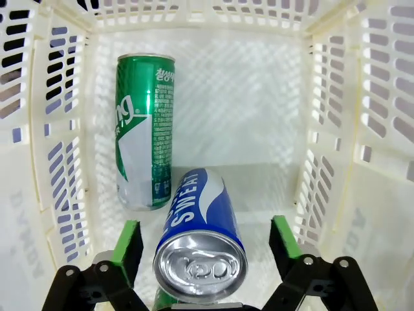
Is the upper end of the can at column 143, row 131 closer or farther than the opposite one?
closer
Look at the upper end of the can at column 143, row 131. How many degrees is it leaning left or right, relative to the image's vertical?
0°
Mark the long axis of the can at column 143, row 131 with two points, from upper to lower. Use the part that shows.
column 146, row 53 and column 145, row 209
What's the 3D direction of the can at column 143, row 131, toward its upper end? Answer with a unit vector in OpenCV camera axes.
x=0.06, y=-0.96, z=-0.27
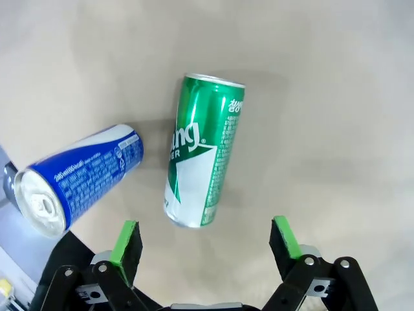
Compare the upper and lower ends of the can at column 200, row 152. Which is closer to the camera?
the upper end
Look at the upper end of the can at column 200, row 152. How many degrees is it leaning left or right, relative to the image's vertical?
right by 11°
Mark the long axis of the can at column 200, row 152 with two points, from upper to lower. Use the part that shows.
column 216, row 77 and column 186, row 226
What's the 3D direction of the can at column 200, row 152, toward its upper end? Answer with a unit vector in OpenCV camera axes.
x=0.20, y=-0.93, z=-0.32
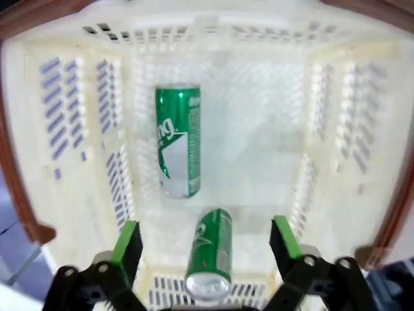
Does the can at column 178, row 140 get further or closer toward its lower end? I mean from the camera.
further
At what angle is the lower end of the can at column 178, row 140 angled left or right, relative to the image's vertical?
right by 2°
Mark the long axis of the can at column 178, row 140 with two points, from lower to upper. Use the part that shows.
column 181, row 197 and column 177, row 83
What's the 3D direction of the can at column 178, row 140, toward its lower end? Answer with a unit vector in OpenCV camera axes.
x=-0.01, y=0.92, z=0.39
